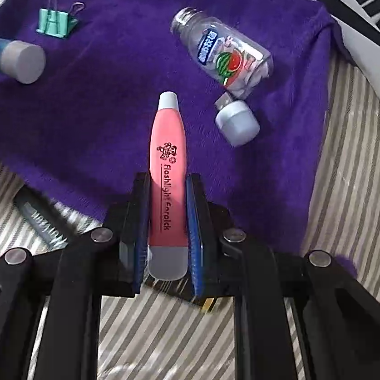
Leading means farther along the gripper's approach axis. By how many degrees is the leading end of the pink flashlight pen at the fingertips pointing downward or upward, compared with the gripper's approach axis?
up by 44 degrees
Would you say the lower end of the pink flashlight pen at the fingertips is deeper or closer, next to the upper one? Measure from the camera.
closer
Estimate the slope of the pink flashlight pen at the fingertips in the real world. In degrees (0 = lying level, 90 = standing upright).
2 degrees
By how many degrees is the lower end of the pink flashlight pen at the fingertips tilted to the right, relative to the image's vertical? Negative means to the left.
0
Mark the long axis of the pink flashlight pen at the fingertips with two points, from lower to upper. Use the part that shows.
(x=168, y=280) and (x=168, y=91)
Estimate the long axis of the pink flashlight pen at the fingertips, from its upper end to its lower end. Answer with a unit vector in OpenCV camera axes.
x=0.03, y=0.97, z=-0.25
